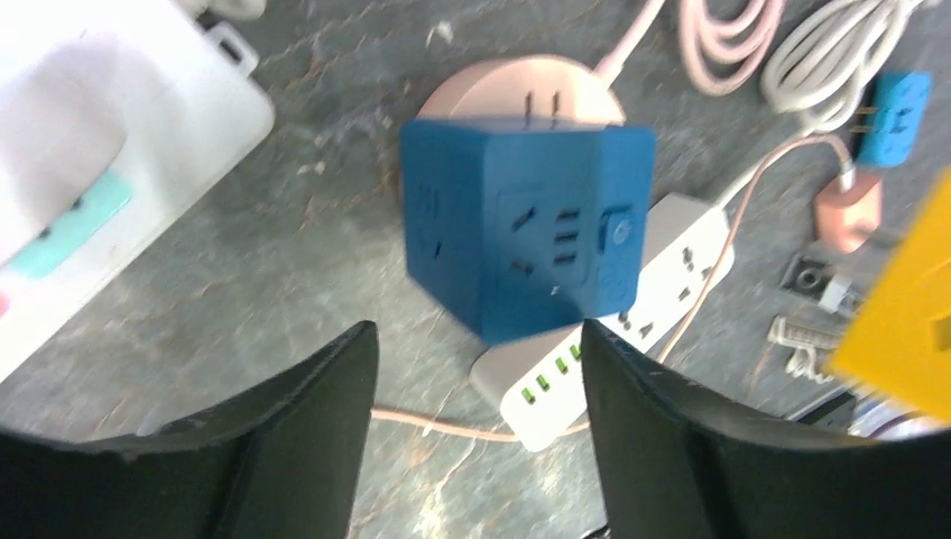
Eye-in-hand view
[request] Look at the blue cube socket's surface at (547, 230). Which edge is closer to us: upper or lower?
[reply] The upper edge.
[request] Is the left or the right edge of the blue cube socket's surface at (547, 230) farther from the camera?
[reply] The right edge.
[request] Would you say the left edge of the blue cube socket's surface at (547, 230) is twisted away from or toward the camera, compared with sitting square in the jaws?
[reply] Toward the camera.
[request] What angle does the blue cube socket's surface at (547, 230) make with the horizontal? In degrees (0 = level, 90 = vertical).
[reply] 1 degree.
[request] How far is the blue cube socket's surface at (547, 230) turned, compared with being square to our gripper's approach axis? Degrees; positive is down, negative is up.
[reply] -30
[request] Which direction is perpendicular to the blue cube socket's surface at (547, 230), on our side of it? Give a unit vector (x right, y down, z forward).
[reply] x=0.45, y=0.30, z=-0.84
